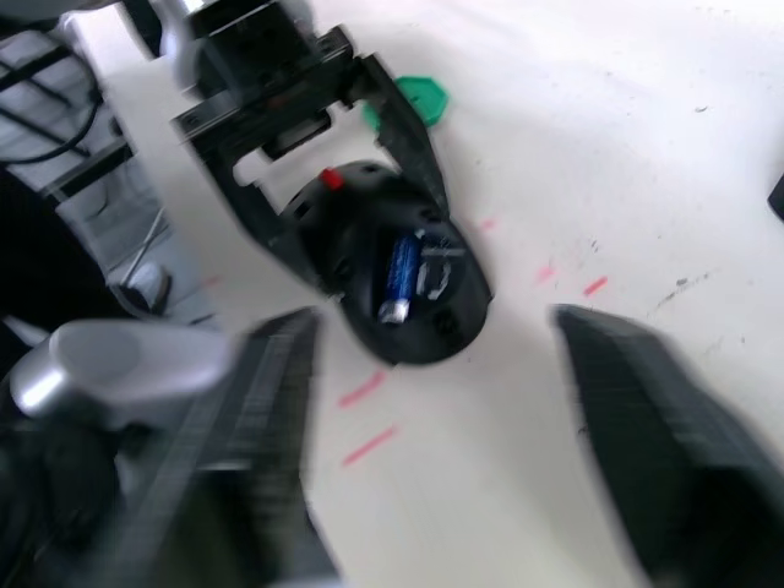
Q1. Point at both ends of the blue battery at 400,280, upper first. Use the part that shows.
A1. 408,235 and 392,324

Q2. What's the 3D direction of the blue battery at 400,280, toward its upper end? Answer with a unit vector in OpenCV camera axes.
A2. (0.18, -0.93, 0.31)

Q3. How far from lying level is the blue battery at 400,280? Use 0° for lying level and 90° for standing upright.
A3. 11 degrees.

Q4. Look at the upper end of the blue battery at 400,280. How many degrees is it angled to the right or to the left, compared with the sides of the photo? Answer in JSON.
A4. {"direction": "right", "degrees": 10}

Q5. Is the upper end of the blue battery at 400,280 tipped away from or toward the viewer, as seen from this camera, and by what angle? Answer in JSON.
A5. {"direction": "away", "degrees": 20}

